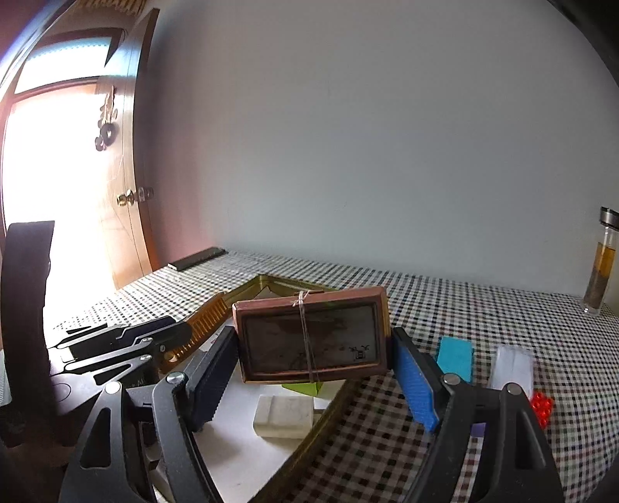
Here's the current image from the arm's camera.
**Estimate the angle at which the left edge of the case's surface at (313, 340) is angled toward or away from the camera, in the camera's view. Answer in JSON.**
{"direction": "away", "degrees": 5}

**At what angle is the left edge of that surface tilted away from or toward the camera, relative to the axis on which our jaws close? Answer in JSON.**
{"direction": "away", "degrees": 5}

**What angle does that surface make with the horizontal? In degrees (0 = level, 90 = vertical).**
63°

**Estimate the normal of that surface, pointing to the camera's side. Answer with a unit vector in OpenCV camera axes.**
(-0.10, -0.14, -0.99)

